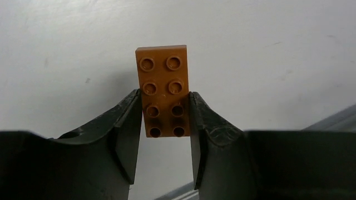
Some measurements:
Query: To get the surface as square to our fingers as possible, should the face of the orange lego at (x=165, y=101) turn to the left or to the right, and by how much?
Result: 0 degrees
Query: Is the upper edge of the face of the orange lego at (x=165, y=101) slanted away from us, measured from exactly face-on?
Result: no
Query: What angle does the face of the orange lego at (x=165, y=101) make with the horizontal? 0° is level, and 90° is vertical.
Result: 22 degrees
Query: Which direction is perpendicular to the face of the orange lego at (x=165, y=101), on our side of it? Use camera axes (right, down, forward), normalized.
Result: x=0.01, y=0.42, z=-0.91
